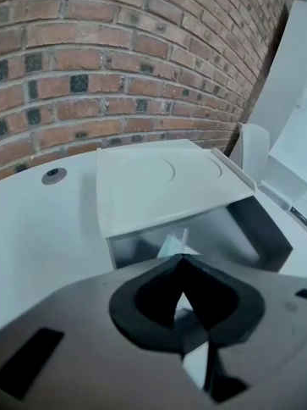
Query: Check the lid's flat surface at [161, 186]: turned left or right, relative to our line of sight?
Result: right
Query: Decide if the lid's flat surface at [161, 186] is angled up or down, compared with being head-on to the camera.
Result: up
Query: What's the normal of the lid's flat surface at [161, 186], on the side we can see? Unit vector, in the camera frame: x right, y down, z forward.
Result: [0.11, -0.62, -0.78]
